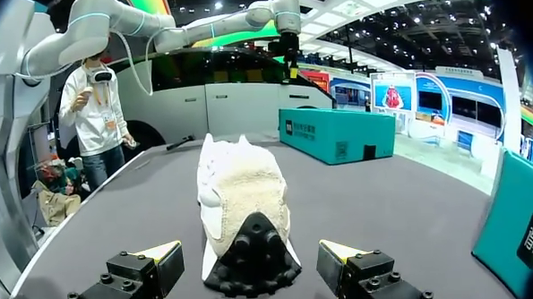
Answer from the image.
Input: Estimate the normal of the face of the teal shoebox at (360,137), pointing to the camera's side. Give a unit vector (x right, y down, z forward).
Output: x=0.30, y=0.18, z=-0.94
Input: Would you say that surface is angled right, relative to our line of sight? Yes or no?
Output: Yes
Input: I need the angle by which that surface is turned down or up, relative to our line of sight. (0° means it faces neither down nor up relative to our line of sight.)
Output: 12° down
